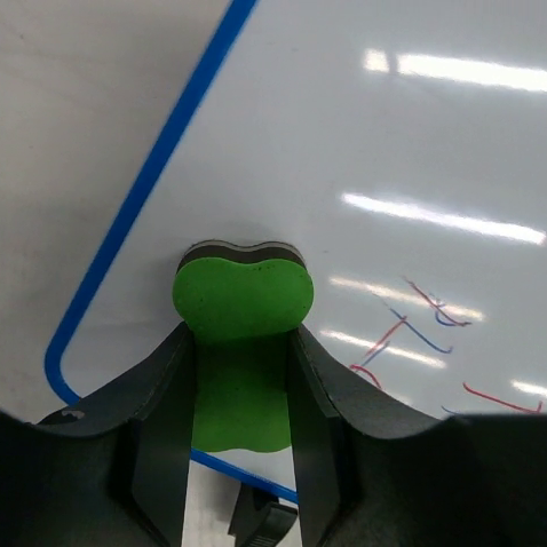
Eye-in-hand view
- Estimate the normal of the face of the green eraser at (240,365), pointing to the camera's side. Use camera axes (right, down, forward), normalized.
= x=0.07, y=0.41, z=-0.91
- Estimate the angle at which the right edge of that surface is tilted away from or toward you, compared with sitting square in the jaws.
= 1° away
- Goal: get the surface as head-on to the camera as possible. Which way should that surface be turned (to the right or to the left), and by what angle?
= turn it 1° left
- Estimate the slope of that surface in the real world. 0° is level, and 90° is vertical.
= 35°
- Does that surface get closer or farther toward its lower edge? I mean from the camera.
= farther
